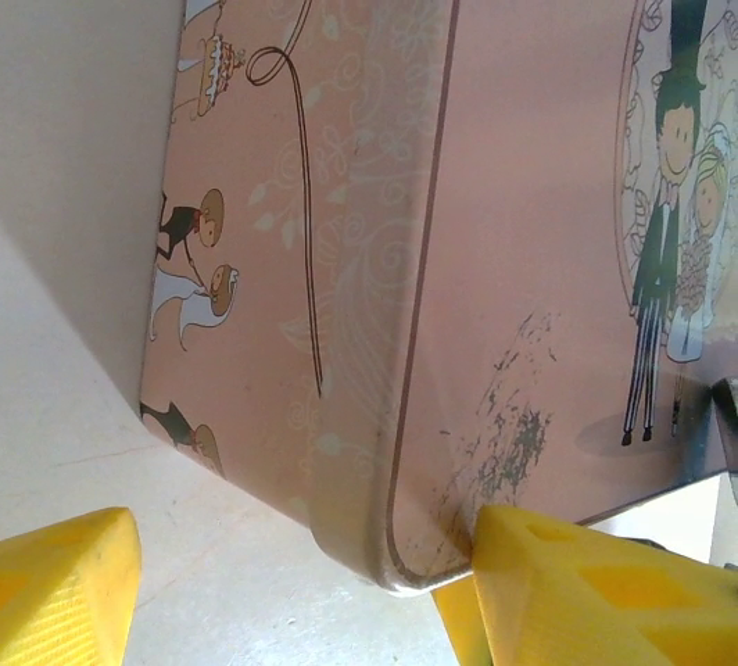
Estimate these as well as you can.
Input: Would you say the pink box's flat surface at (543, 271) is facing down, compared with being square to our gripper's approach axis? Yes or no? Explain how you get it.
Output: Normal (right, down, forward): x=0.72, y=0.11, z=-0.68
Fingers: x=-0.11, y=-0.45, z=0.88
Result: no
